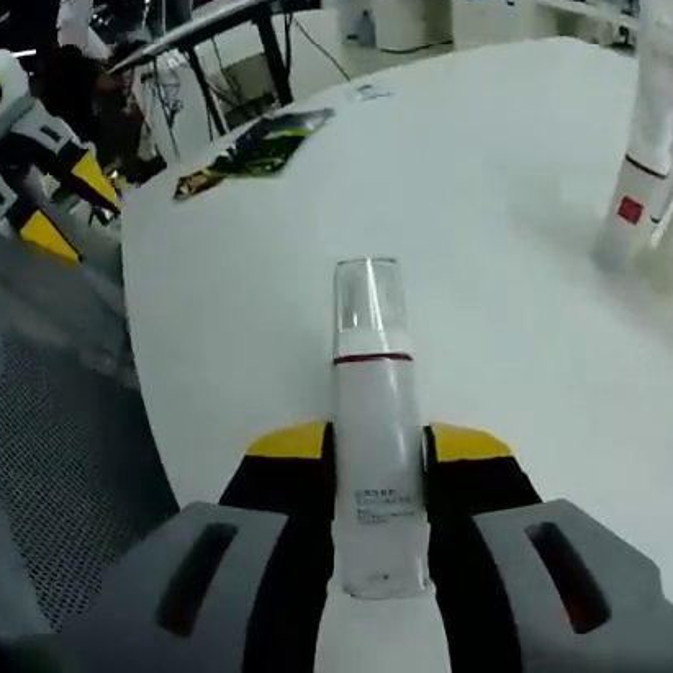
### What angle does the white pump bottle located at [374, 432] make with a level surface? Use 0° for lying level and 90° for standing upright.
6°

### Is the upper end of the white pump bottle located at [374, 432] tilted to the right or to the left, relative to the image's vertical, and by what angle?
to the left by 3°

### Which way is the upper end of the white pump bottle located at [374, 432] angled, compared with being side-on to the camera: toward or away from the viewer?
away from the viewer

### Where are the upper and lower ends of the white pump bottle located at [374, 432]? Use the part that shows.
[367, 260] and [383, 599]

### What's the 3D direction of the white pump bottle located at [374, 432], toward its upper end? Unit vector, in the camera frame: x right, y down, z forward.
[0.01, -0.91, 0.42]

